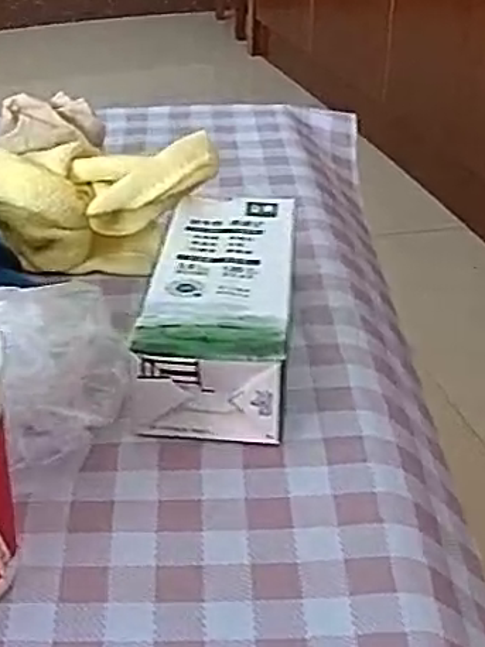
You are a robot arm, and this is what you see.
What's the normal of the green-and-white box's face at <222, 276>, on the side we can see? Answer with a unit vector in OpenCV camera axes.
(0.03, -0.85, -0.52)

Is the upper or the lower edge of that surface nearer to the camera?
the lower edge

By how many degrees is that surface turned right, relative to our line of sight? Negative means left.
2

